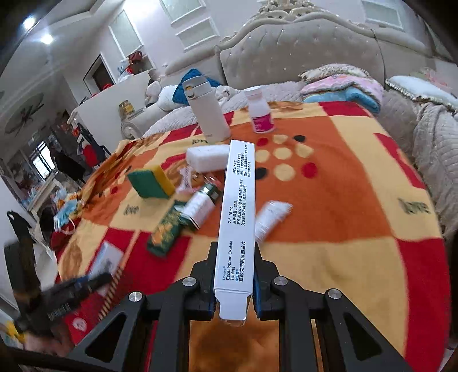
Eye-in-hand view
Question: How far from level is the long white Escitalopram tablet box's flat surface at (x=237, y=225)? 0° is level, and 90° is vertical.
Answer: 30°

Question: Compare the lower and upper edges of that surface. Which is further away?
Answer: the upper edge

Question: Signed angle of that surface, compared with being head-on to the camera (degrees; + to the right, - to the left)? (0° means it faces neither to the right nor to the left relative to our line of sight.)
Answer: 10

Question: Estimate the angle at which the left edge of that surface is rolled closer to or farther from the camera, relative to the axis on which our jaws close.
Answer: 7° closer to the camera

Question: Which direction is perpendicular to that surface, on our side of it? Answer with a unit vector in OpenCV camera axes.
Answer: x=0.12, y=-0.59, z=-0.80

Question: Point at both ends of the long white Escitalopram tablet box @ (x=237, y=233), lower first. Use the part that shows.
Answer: (x=229, y=325) and (x=243, y=140)

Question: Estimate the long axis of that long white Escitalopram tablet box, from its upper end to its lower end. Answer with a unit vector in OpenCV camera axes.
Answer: x=-0.09, y=0.79, z=-0.61

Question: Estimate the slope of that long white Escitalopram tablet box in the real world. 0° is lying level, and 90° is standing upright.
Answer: 10°

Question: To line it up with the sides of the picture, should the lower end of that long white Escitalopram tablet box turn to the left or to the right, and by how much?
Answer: turn it 4° to the right

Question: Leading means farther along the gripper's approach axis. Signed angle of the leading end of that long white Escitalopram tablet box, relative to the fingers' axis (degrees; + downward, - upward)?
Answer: -43

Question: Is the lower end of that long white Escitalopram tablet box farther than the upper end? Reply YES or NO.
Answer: NO

